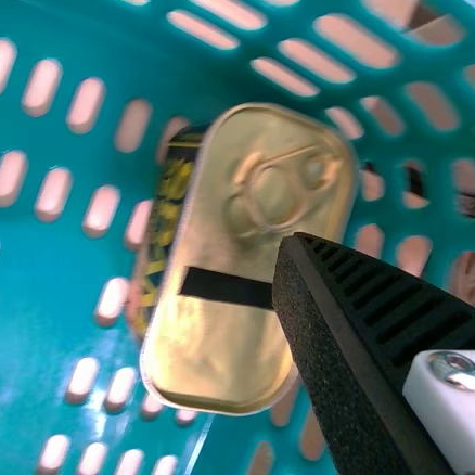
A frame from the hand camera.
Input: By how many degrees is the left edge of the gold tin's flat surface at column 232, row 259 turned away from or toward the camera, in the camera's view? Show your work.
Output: Normal (right, down, forward): x=0.38, y=0.20, z=-0.91
Result: Toward by 22°
